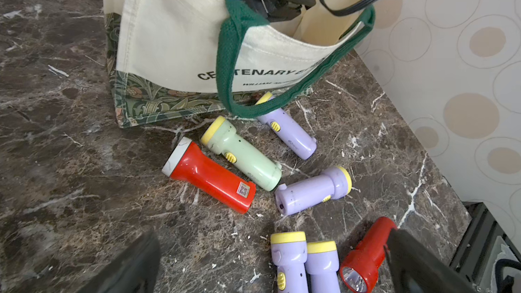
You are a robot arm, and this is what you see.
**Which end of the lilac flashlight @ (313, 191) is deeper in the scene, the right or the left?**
The right end.

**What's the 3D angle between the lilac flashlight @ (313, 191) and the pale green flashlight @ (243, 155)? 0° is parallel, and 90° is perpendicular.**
51 degrees.

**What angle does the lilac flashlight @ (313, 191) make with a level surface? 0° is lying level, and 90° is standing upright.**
4 degrees.

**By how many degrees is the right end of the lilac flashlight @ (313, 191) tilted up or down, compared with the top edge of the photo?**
Up by 21 degrees.

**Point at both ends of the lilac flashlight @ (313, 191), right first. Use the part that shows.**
(350, 177) and (276, 205)

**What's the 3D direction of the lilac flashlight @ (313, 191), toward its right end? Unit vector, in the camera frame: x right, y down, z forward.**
[0.90, -0.20, 0.40]

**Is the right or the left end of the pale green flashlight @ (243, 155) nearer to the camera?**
The left end.

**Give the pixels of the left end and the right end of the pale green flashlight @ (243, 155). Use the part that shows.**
(209, 126) and (276, 184)

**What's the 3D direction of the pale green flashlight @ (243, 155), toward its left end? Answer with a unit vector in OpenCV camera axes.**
[-0.76, -0.63, -0.18]

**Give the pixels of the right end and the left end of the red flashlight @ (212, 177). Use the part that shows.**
(251, 202) and (172, 152)

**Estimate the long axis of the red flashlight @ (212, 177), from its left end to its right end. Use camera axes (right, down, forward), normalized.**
[0.80, 0.53, 0.26]

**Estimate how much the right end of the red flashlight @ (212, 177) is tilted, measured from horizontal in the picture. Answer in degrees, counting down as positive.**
32

